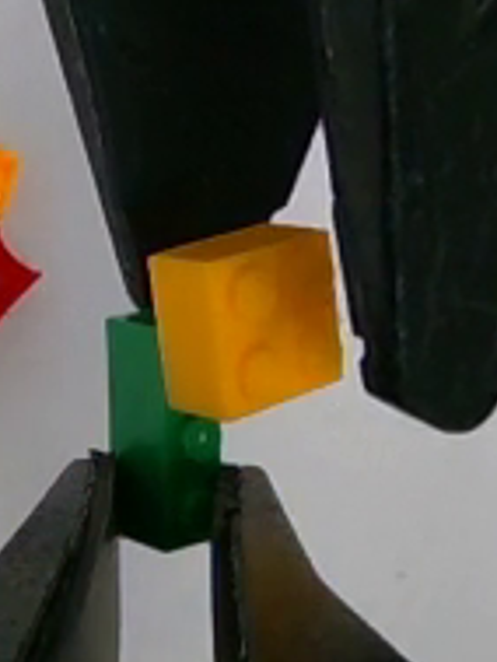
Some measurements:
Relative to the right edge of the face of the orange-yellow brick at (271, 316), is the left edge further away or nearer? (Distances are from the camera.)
nearer

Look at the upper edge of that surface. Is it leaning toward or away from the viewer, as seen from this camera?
toward

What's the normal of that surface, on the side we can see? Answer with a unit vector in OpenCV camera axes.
(0.59, 0.12, -0.80)

